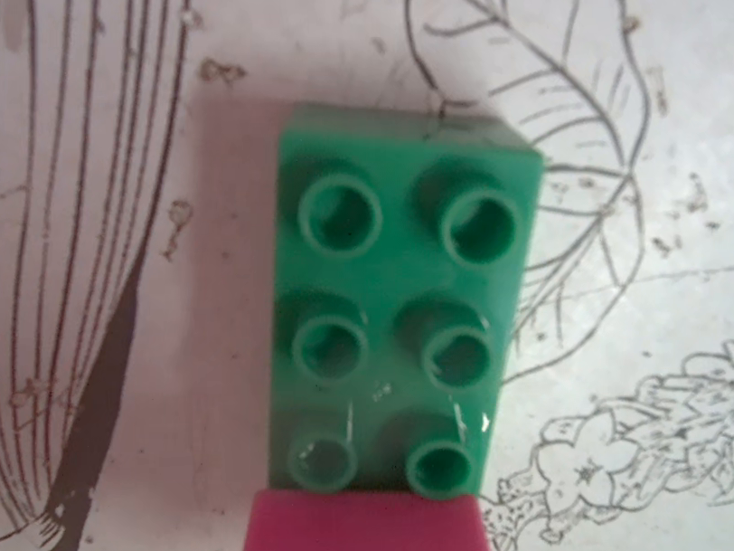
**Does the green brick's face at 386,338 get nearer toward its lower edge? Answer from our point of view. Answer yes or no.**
no

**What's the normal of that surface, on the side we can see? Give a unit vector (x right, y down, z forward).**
(0.00, 0.34, -0.94)

